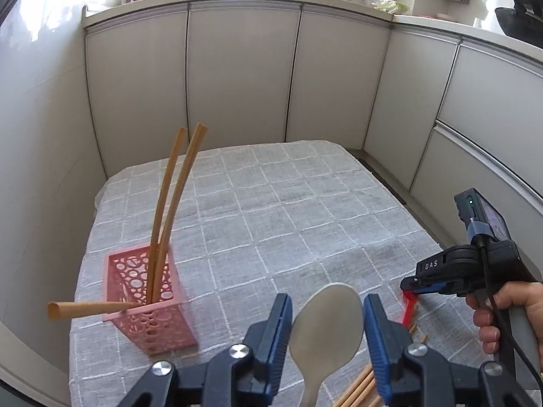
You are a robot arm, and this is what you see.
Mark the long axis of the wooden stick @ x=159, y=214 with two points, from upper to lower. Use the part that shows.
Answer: x=183, y=127 and x=148, y=303
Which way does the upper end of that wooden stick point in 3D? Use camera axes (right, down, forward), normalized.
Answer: (0.26, -0.96, -0.01)
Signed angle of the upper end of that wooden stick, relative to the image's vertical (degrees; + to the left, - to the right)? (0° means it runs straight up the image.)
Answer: -11
